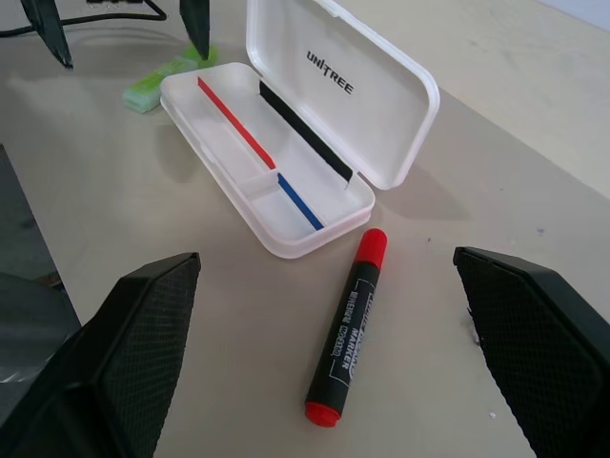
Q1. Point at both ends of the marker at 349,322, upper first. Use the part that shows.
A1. 377,228 and 318,425

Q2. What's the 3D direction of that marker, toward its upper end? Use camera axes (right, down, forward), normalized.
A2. [0.33, -0.70, 0.63]

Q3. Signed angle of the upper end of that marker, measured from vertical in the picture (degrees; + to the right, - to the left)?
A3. 17

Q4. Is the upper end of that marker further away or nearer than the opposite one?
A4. Further away.

